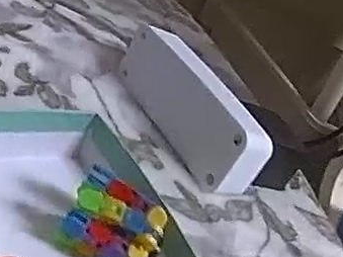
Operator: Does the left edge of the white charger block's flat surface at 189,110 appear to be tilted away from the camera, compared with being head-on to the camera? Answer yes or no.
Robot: Yes
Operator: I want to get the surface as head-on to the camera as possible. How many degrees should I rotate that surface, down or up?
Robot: Turn it down by 10 degrees
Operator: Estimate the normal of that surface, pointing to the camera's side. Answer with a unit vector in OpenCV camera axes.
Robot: [-0.67, -0.11, -0.74]
